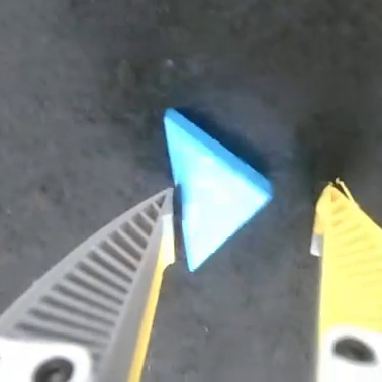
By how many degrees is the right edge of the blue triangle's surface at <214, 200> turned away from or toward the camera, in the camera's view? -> toward by 1°
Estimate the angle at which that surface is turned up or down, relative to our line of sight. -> down by 22°
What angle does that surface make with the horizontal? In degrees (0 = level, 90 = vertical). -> 10°
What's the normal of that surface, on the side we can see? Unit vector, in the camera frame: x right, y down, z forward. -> [-0.07, 0.36, -0.93]
